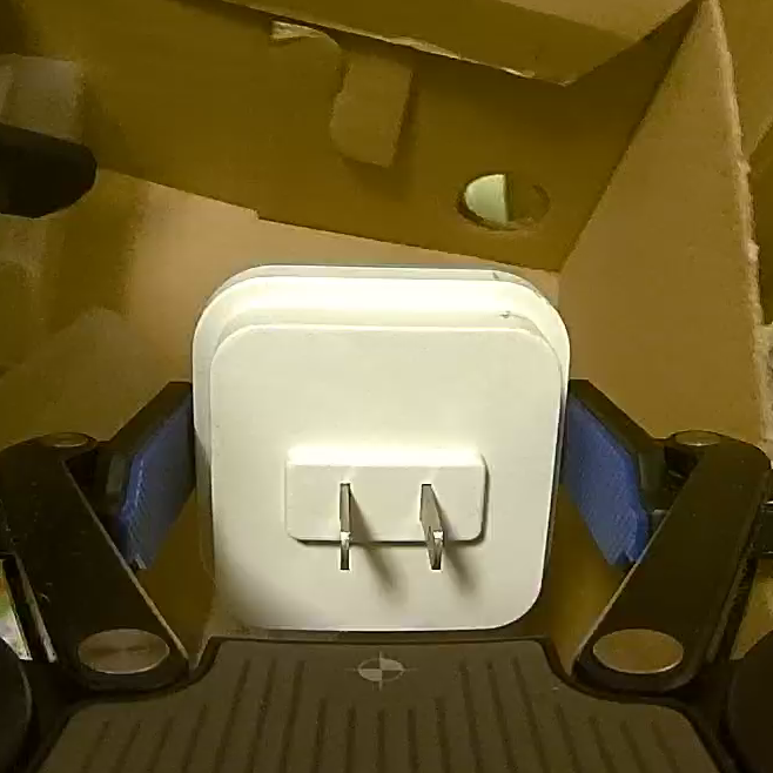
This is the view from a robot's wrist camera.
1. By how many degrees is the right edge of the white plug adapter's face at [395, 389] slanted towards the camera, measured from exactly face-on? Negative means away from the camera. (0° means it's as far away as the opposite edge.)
-4
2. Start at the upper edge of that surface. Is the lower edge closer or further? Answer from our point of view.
Further.
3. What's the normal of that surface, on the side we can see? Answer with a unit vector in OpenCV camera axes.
[0.06, 0.31, -0.95]
